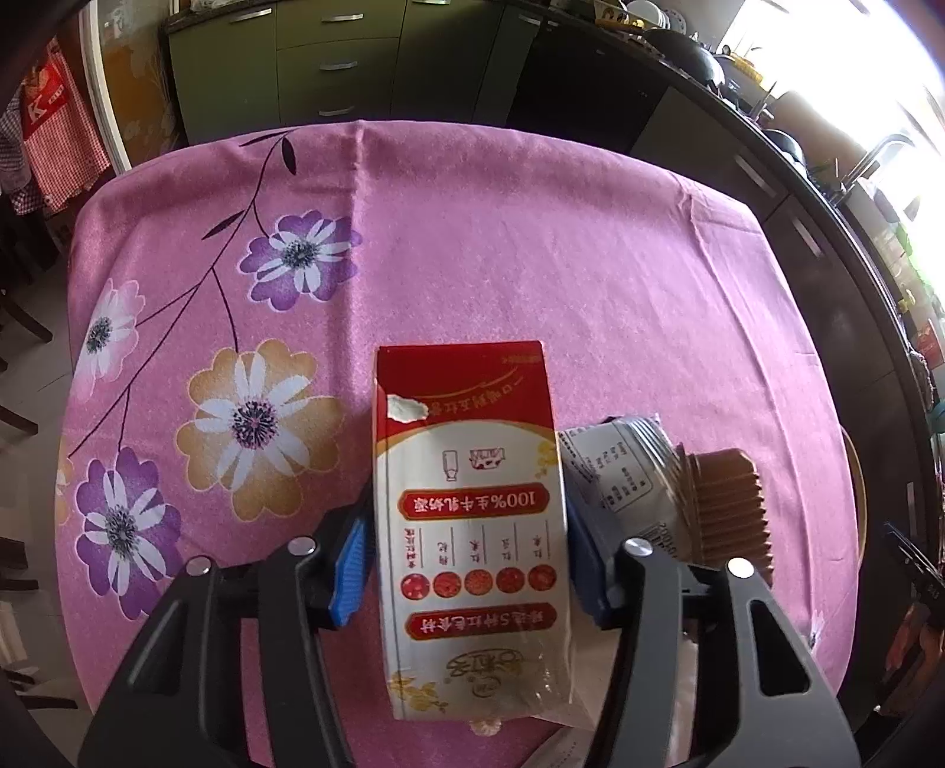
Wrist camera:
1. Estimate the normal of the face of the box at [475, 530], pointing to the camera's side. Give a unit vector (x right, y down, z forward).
[0.04, -0.36, -0.93]
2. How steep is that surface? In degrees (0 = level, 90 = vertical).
10°
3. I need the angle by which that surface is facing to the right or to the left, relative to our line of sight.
To the right by 3°
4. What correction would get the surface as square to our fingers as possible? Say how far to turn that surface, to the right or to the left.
Turn it to the left by 1°
